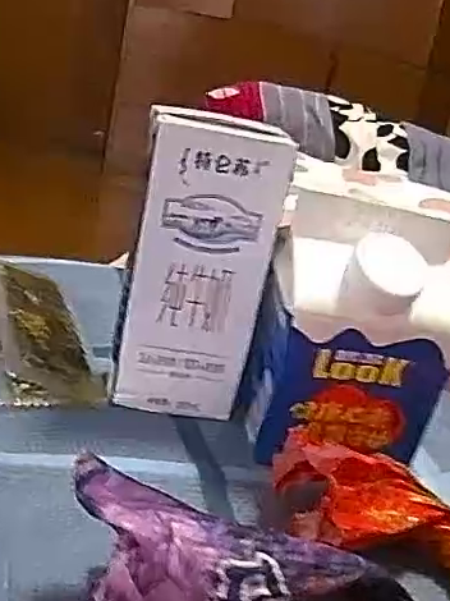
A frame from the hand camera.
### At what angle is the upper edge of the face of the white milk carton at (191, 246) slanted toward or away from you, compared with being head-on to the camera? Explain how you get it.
Normal (right, down, forward): (0.07, 0.36, -0.93)
Result: 17 degrees toward

